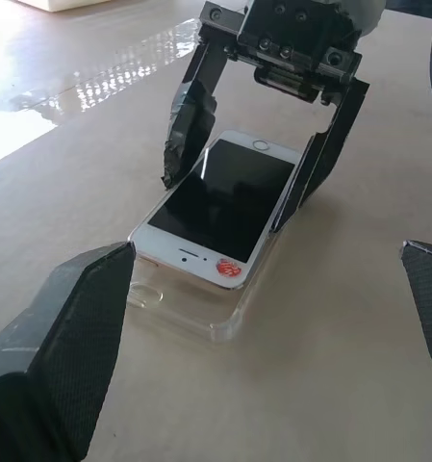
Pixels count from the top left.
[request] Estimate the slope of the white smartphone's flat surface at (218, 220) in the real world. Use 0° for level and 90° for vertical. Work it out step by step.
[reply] Normal (right, down, forward): x=0.05, y=-0.71, z=-0.70
Up: x=0.08, y=-0.69, z=-0.72
Result: 2°
